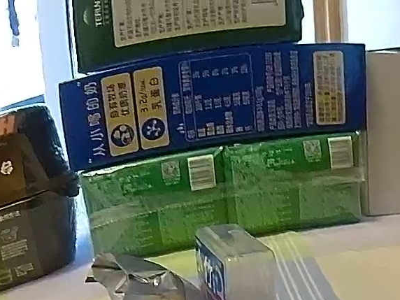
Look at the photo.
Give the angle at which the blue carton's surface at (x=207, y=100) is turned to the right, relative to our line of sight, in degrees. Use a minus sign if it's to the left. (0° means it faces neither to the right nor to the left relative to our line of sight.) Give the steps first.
Normal (right, down, forward): (0.04, 0.09, -0.99)
Result: 3
